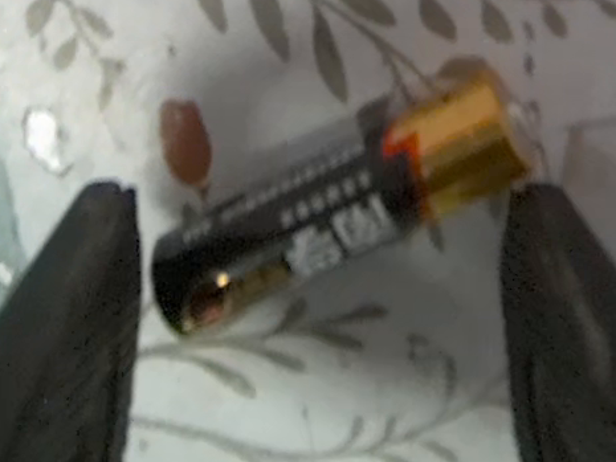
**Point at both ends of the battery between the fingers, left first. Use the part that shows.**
(154, 296) and (510, 105)

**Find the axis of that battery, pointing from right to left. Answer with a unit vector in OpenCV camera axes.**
(-0.86, 0.38, 0.34)

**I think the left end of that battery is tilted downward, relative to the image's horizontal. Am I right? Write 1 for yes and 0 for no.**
1

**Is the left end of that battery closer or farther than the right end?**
Farther

